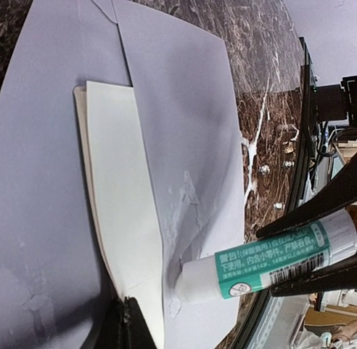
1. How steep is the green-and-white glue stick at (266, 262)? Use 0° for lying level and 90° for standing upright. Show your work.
Ends: left (175, 287); right (355, 226)
Axis, right to left (right, down, forward): x=-0.91, y=0.36, z=0.22
Up: x=0.77, y=0.01, z=-0.64
Result: 57 deg
